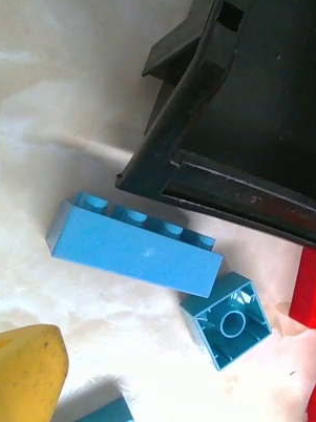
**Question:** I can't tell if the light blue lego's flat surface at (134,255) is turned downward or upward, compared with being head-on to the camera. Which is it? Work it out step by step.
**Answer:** Normal (right, down, forward): [0.29, 0.10, -0.95]
Result: Down

